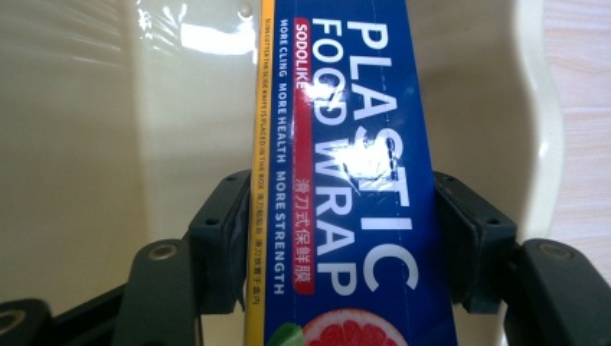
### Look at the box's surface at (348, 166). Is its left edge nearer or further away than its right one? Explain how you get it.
Normal (right, down, forward): (0.11, -0.28, -0.95)
Result: nearer

